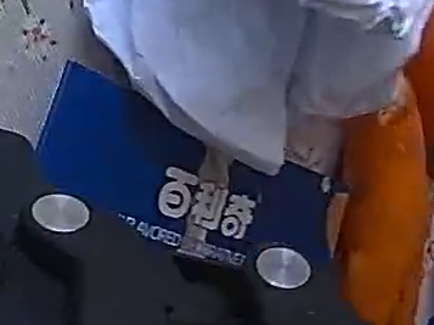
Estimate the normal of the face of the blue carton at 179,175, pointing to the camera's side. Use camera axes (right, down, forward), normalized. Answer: (0.62, -0.02, -0.79)
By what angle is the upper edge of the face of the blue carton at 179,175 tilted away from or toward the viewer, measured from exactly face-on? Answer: 0 degrees.
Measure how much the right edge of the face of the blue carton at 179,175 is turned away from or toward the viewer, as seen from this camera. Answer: 35 degrees away from the viewer.
